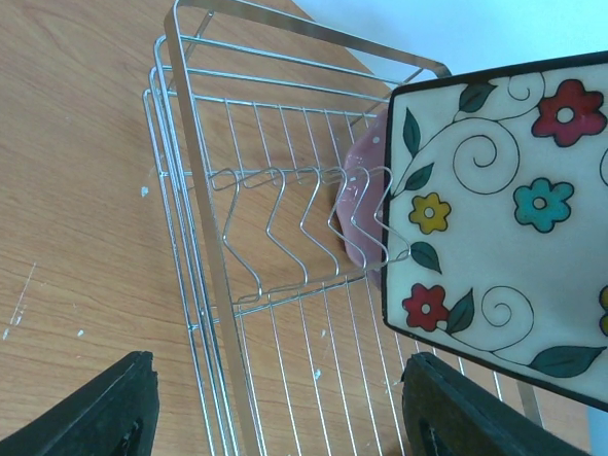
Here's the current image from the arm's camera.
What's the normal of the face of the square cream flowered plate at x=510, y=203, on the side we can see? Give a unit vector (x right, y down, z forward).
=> (-0.70, 0.13, -0.70)
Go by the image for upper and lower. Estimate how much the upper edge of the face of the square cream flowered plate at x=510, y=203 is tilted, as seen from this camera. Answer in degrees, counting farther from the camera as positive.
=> -5
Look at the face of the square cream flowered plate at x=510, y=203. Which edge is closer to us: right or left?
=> right
